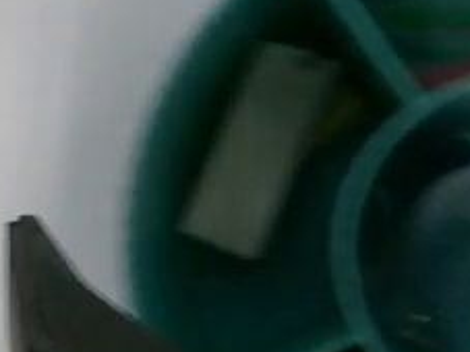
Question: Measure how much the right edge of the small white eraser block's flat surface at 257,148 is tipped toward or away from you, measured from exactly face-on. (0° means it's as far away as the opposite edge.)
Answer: away from me by 8 degrees

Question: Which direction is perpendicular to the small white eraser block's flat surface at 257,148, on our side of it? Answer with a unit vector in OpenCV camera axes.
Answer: x=0.10, y=0.08, z=-0.99

